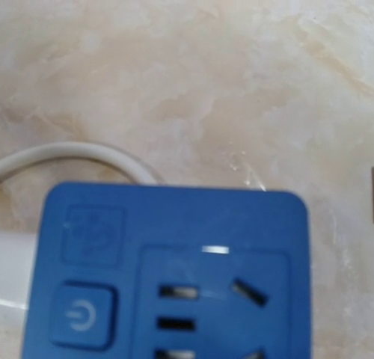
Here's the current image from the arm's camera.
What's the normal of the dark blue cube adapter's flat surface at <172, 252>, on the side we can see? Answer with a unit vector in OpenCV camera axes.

[-0.01, -0.39, -0.92]

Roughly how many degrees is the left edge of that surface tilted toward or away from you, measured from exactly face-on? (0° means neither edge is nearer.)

2 degrees away.

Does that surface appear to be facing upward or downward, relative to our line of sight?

Up.

